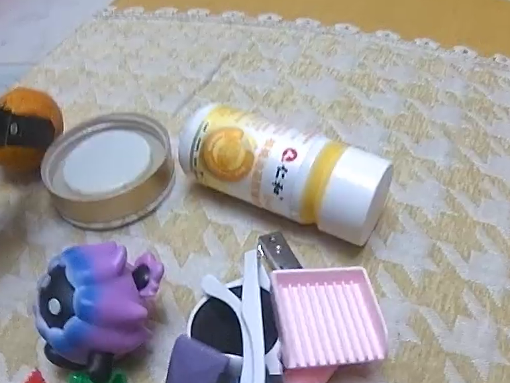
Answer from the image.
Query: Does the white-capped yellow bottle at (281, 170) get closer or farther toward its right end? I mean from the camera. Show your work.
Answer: Ends: right (382, 210); left (180, 134)
Axis, left to right (right, down, forward): [0.87, 0.34, -0.36]
Result: Closer.
